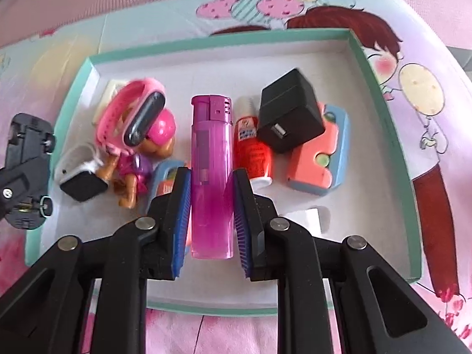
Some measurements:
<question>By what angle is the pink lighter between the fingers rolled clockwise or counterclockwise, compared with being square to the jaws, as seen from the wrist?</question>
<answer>1° counterclockwise</answer>
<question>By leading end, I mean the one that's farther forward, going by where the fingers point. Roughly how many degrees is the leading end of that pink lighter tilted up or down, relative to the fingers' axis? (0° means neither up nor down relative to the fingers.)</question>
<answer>60° up</answer>
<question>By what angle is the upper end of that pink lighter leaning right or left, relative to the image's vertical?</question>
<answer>1° left</answer>
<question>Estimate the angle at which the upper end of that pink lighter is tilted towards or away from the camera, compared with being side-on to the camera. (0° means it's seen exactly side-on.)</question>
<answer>0°</answer>
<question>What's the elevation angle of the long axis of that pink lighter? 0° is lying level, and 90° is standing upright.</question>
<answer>21°</answer>
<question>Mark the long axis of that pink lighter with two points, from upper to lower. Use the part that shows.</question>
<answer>(211,95) and (213,259)</answer>
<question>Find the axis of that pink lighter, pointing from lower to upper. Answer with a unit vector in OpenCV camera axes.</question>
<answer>x=-0.03, y=-1.00, z=-0.01</answer>
